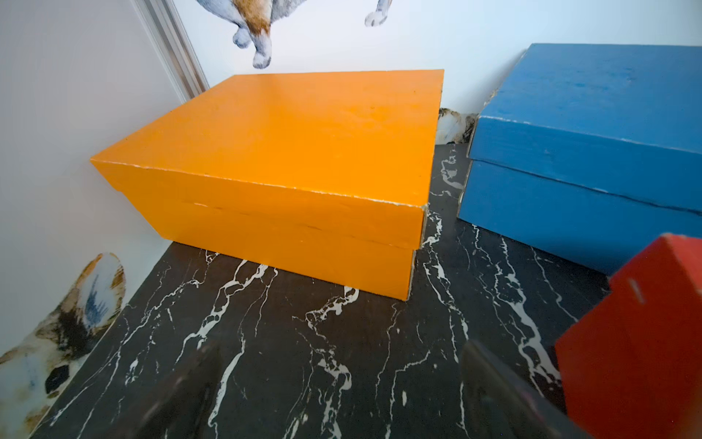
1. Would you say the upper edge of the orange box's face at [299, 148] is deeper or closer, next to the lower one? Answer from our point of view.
deeper
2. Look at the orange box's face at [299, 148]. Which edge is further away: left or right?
left
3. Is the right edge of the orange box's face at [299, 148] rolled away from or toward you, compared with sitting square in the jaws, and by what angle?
6° toward
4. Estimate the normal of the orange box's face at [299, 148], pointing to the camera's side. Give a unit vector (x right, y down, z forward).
(-0.09, -0.70, -0.71)
